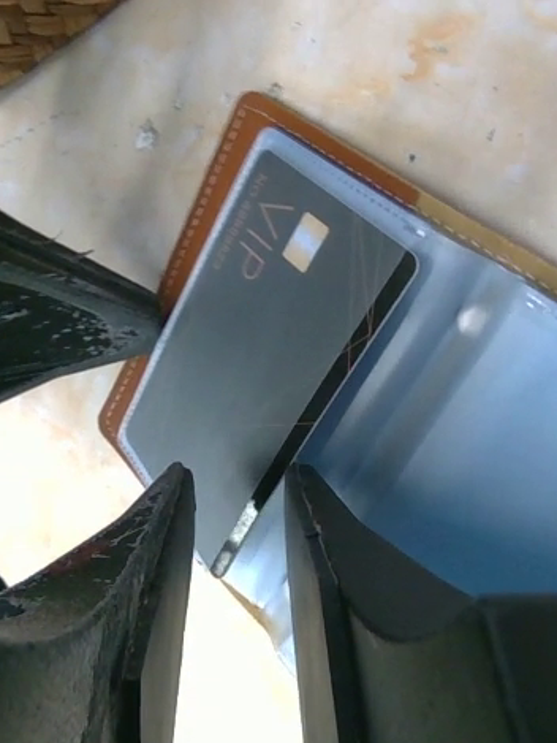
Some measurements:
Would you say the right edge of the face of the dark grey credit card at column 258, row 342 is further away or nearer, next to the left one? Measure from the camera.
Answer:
nearer
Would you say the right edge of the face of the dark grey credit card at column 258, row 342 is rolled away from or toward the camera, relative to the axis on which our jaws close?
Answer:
toward
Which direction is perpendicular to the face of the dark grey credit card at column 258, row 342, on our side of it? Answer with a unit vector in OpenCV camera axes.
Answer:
(-0.66, -0.04, -0.75)
